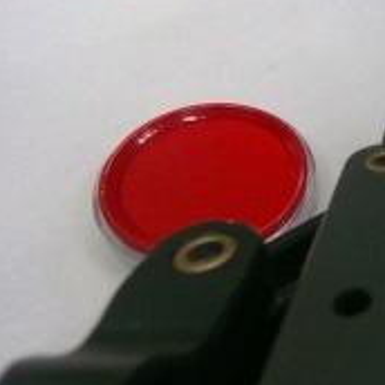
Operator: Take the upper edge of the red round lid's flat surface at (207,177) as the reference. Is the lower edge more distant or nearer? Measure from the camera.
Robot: Nearer.
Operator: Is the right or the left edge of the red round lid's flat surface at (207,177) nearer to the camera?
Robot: The right edge.
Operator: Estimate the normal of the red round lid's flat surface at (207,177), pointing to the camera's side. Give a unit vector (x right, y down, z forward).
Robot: x=-0.18, y=-0.56, z=-0.81
